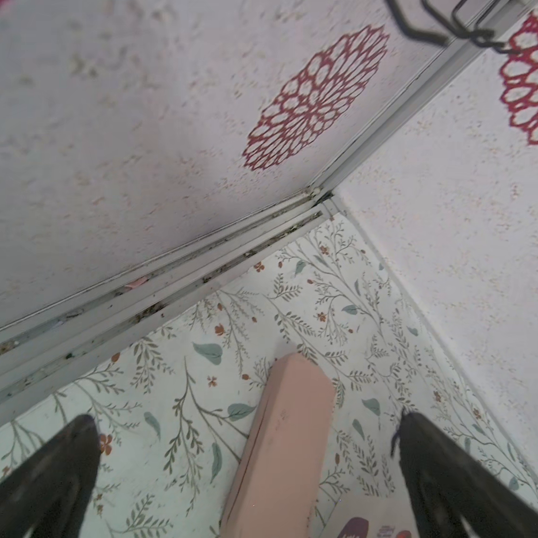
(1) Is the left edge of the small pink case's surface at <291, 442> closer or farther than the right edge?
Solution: closer
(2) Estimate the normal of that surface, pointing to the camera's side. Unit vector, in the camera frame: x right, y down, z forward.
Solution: (0.53, -0.41, -0.74)
